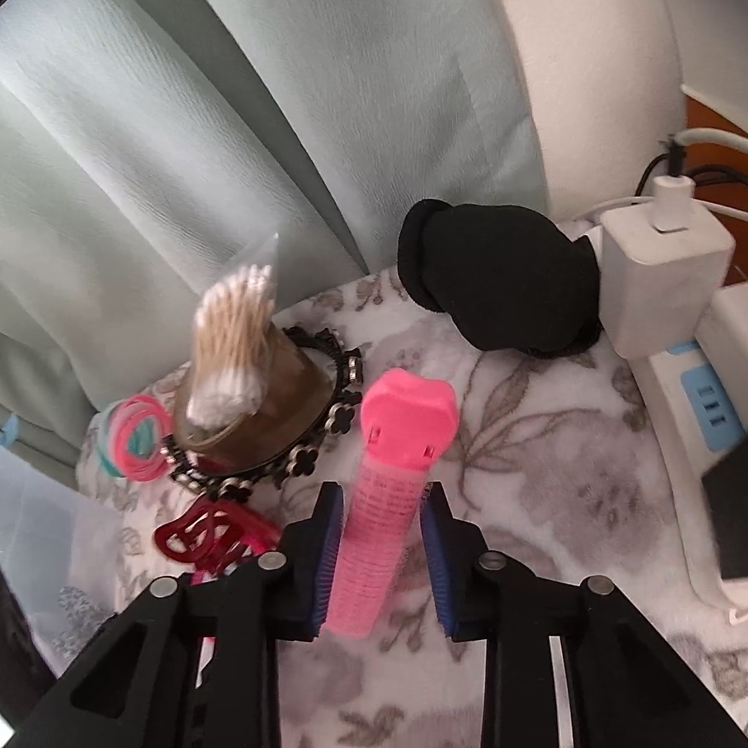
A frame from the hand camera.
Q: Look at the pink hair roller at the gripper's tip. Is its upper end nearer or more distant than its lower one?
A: Nearer.
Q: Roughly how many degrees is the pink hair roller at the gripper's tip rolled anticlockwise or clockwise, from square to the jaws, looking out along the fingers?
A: Clockwise by 13°.
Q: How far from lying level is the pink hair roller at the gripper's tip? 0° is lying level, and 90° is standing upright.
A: 28°.
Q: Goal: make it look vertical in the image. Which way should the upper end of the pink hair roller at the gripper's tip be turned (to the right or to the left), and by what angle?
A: Turn it to the left by 16°.
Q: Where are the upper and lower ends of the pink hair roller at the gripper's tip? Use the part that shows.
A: <419, 374> and <346, 637>
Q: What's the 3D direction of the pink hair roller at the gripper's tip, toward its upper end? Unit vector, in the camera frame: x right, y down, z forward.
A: x=0.23, y=-0.97, z=-0.11
